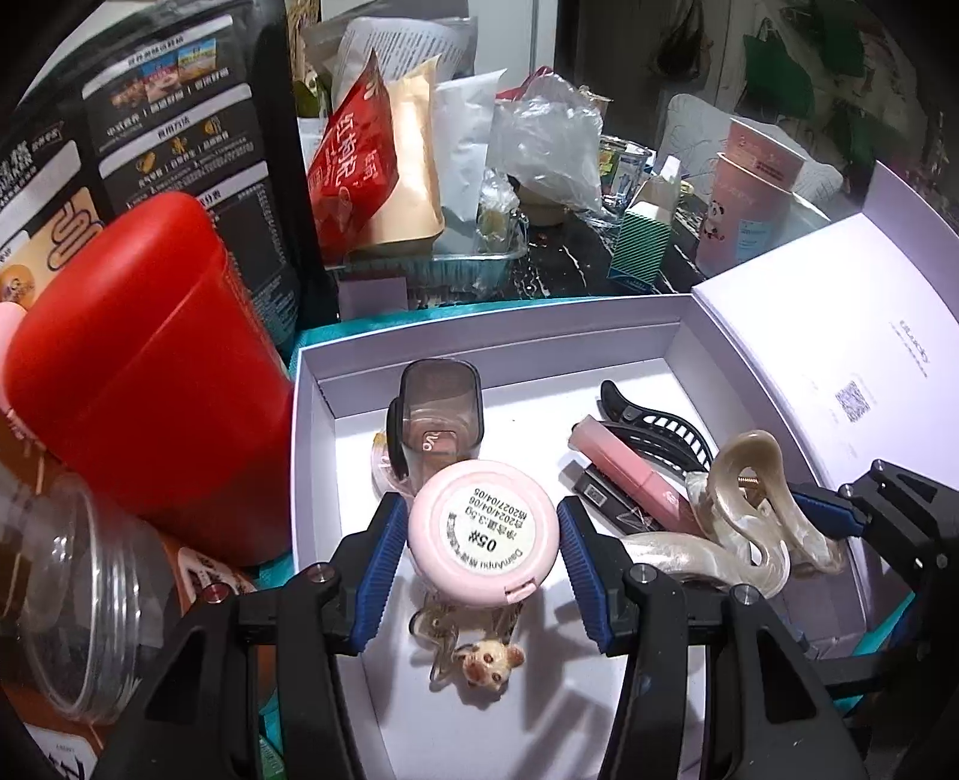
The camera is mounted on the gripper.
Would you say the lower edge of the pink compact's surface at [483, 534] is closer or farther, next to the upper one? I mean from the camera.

closer

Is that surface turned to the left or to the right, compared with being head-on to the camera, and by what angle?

right by 11 degrees

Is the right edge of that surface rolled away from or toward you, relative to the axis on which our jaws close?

away

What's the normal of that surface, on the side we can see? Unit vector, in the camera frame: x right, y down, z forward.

x=0.17, y=-0.61, z=-0.78

